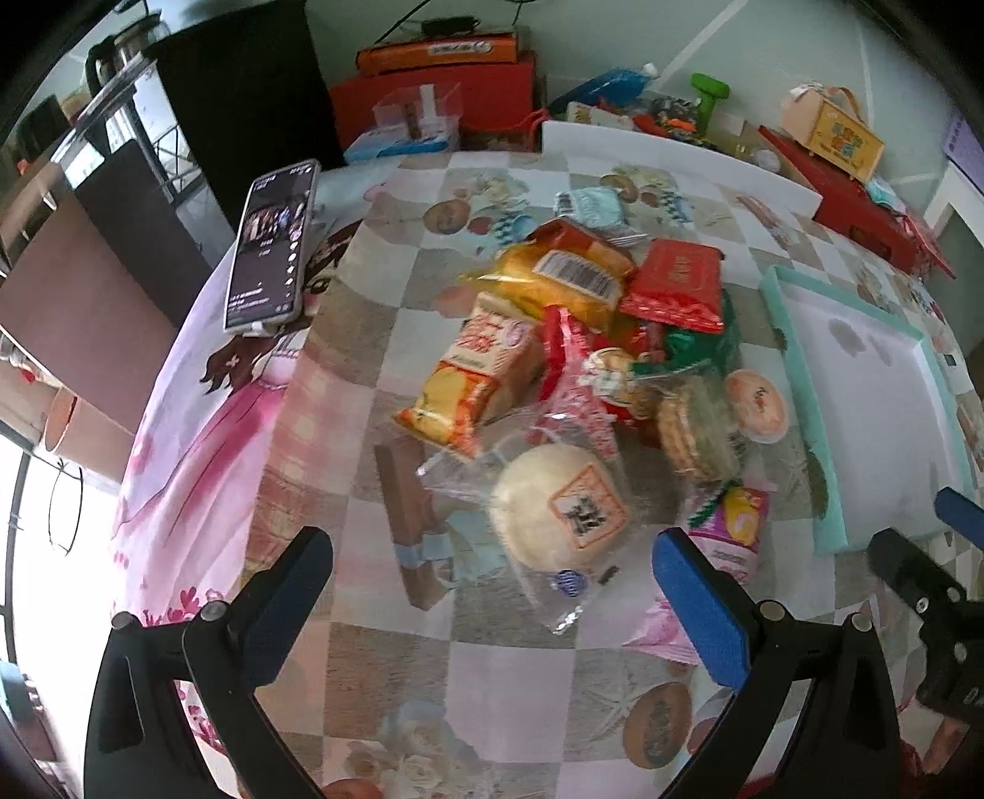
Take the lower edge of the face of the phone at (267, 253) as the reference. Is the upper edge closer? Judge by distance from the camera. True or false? False.
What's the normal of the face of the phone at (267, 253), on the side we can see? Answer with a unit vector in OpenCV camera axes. x=-0.02, y=-0.13, z=-0.99
